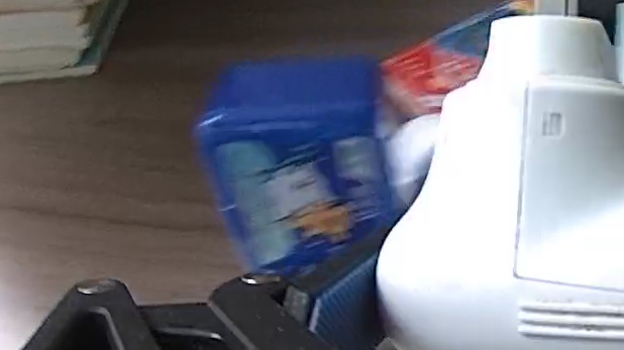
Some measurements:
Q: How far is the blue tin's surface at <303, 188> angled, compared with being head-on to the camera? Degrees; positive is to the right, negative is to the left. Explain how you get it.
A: Normal (right, down, forward): (-0.10, 0.70, -0.71)
Result: -9
